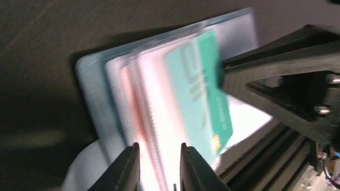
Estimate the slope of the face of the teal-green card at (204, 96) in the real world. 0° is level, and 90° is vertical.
5 degrees
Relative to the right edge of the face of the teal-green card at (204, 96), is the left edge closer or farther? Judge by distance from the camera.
Closer
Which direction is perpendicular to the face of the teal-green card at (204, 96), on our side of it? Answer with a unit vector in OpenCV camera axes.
x=0.74, y=0.08, z=-0.67
